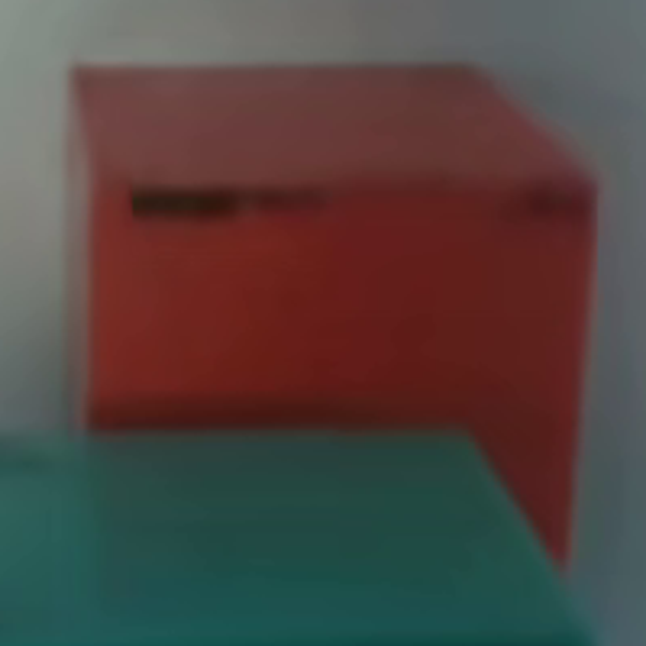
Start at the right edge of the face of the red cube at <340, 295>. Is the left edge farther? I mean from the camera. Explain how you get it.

Normal (right, down, forward): (0.18, 0.27, -0.95)
Result: no

